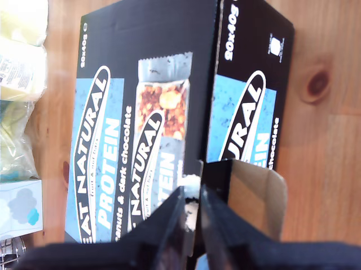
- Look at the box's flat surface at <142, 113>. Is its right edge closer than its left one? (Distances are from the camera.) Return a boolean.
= True
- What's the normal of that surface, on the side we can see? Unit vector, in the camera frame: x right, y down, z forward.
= [-0.69, -0.02, -0.73]
